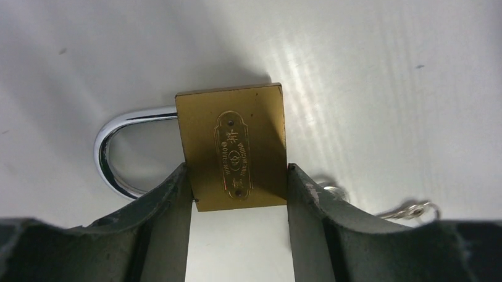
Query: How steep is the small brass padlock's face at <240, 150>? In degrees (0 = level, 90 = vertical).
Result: 6 degrees
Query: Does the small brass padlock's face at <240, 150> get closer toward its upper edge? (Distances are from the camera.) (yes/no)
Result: yes
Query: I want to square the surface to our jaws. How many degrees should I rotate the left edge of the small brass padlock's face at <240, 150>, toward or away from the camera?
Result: turn it away from the camera by 2 degrees
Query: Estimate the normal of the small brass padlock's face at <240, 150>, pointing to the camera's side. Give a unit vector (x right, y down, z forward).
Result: [0.06, 0.29, -0.95]
